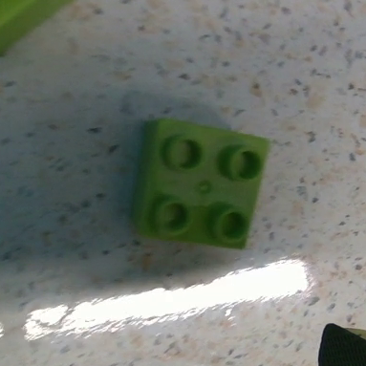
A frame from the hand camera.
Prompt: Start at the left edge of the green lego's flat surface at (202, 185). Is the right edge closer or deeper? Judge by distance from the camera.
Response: Deeper.

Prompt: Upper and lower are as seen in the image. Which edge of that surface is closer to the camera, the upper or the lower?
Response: The upper edge.

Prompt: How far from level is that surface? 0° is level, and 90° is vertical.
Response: 1°.

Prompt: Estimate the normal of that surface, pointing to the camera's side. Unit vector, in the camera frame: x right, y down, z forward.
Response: x=0.28, y=0.14, z=-0.95

